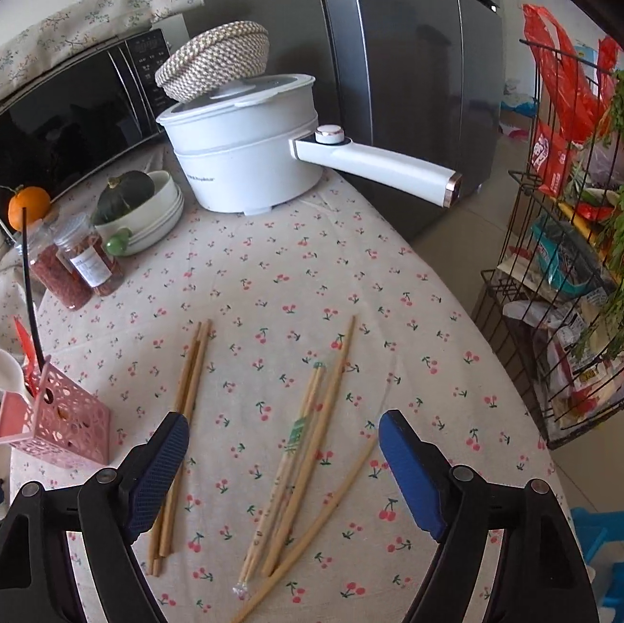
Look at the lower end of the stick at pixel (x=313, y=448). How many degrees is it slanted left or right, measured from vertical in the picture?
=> Left by 19 degrees.
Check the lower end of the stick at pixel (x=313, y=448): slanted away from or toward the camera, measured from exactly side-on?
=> Toward the camera.
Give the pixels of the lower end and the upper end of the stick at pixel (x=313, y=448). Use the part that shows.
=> (x=264, y=576) and (x=354, y=315)
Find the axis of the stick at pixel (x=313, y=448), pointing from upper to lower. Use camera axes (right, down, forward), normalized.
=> (-0.29, 0.77, -0.57)
